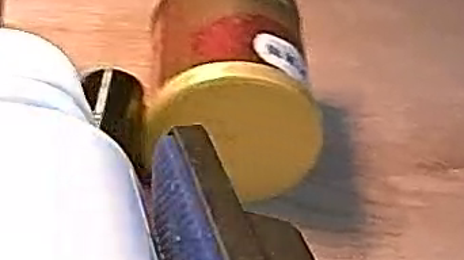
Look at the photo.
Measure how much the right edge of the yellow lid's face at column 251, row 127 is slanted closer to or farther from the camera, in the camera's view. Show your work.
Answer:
Normal (right, down, forward): x=0.06, y=0.66, z=-0.75
Result: farther from the camera by 6 degrees
